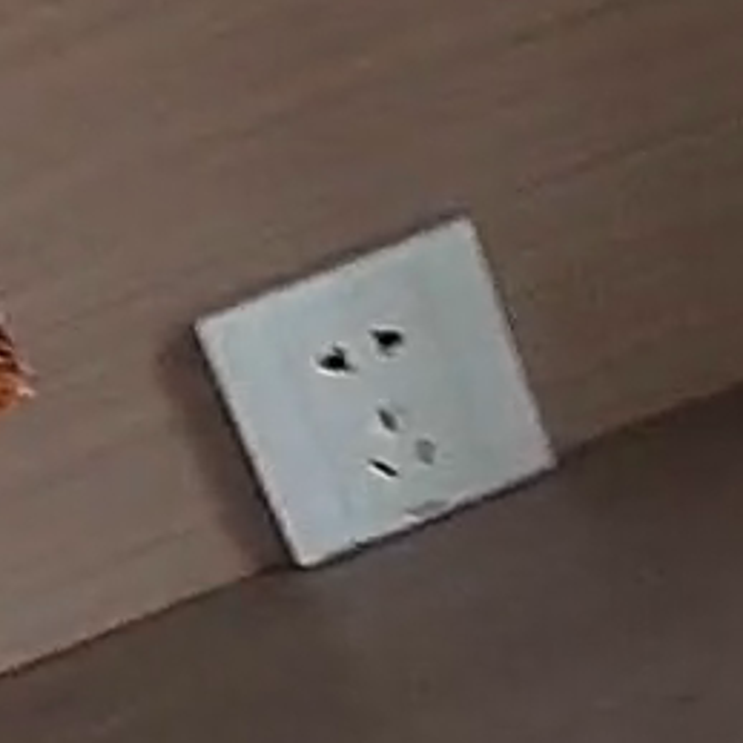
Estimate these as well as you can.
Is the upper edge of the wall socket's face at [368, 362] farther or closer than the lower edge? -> closer
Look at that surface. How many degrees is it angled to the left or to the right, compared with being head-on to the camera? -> 7° right
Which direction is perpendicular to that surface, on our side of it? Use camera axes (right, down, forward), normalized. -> [0.12, 0.38, -0.92]
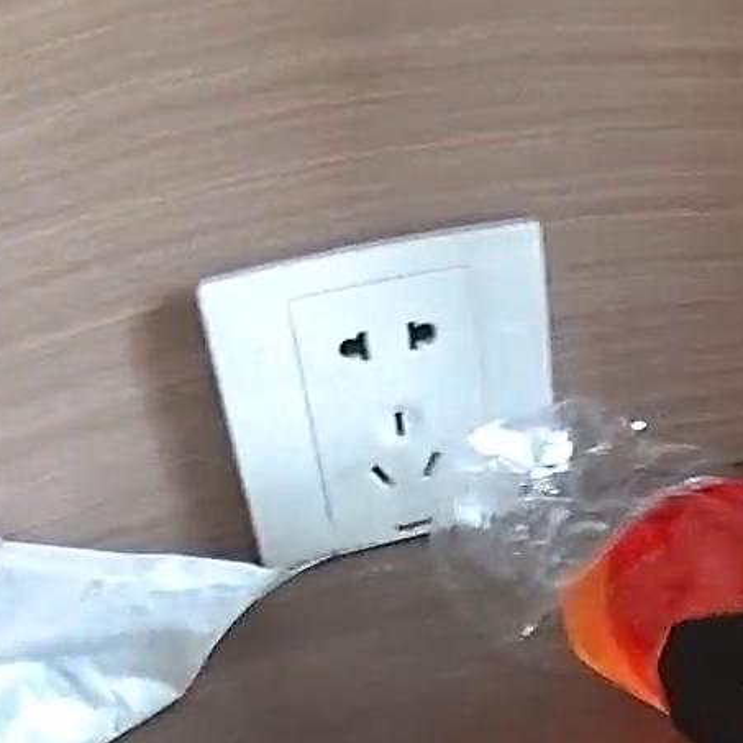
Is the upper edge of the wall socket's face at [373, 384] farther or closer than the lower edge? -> closer
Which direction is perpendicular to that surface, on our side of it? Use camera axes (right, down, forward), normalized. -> [0.22, 0.30, -0.93]
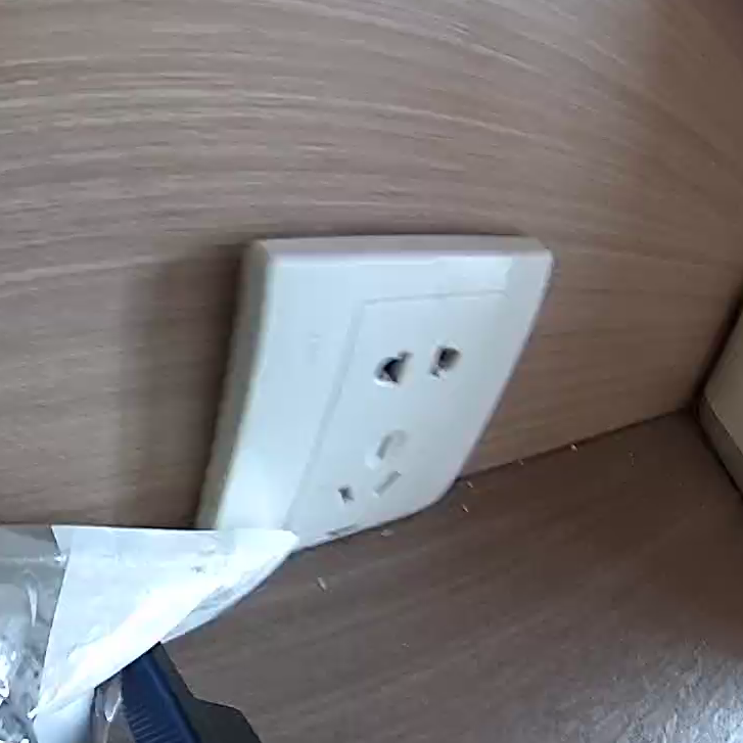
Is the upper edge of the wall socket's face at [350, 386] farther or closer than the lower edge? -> closer
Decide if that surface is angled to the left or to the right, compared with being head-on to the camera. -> right
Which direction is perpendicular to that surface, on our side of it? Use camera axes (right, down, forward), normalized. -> [0.57, 0.59, -0.57]
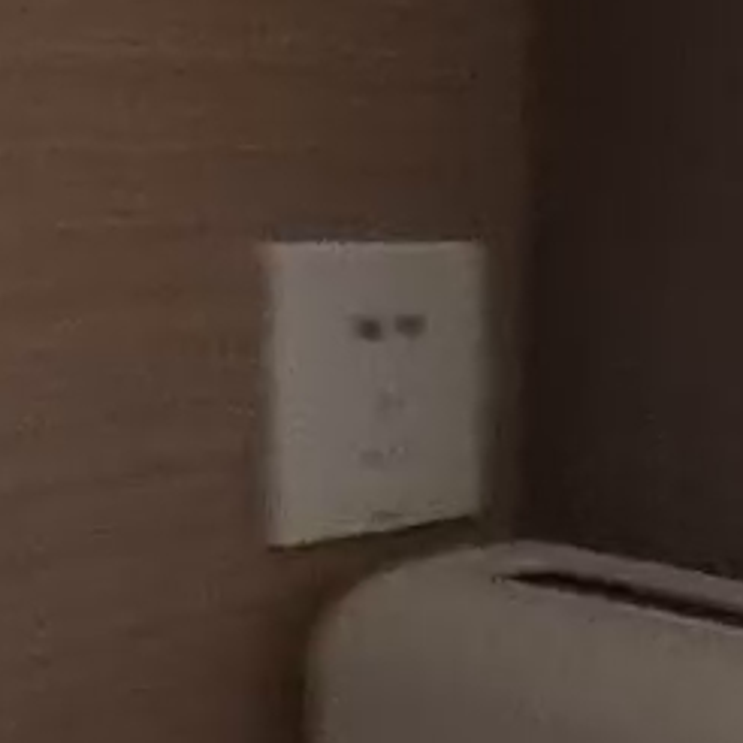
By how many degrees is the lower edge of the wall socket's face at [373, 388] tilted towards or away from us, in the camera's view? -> 4° away
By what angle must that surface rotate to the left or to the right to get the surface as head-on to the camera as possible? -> turn it 48° left
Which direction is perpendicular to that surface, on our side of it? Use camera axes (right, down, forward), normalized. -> [0.74, 0.04, -0.67]
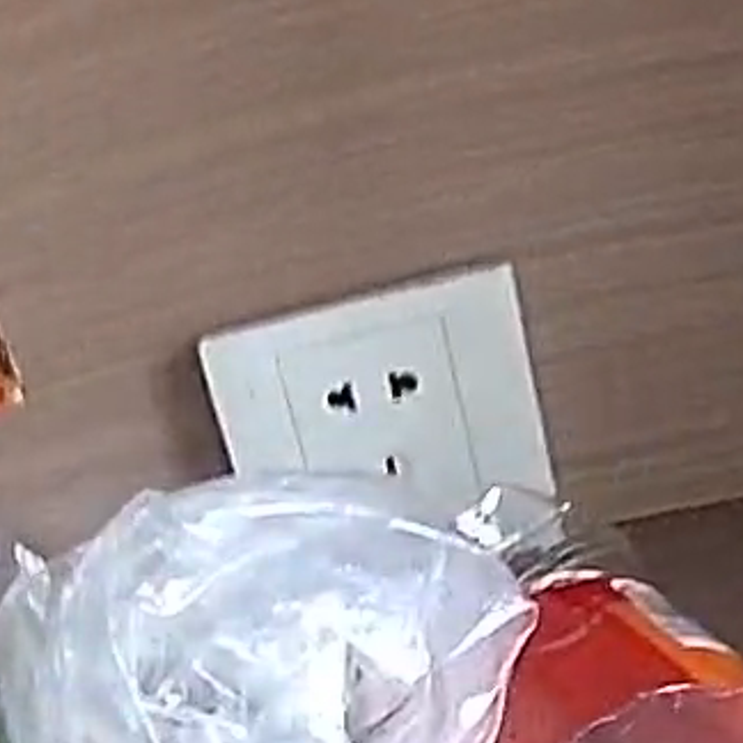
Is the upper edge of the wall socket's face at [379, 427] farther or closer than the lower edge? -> closer
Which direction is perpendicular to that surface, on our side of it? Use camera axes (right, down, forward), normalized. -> [-0.02, 0.32, -0.95]
